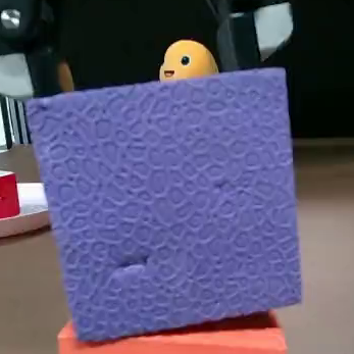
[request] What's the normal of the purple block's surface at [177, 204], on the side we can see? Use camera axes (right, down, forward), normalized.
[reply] x=0.09, y=0.15, z=-0.98
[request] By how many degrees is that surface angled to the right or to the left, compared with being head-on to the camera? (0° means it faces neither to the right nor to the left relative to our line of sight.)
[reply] 5° right
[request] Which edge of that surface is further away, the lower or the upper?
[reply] lower
